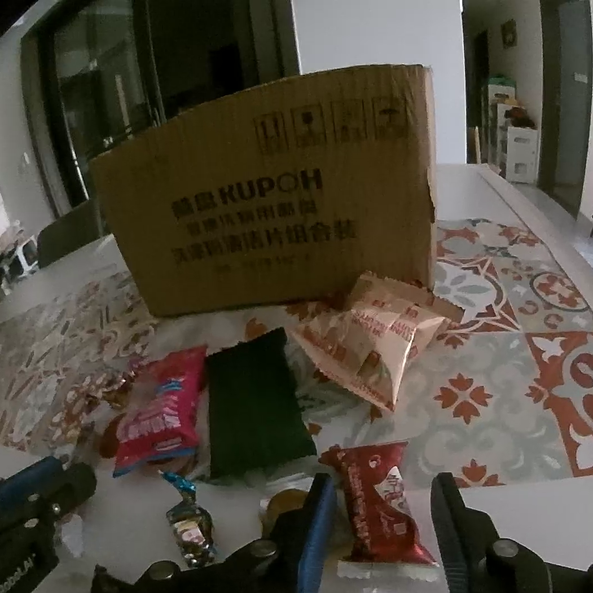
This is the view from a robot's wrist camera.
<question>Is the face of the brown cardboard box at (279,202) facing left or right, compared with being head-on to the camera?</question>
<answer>Left.</answer>
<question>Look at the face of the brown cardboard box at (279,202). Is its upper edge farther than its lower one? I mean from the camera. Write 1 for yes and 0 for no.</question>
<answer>0</answer>
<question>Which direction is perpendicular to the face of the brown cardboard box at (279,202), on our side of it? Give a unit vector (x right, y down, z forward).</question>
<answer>[-0.23, 0.58, -0.78]</answer>
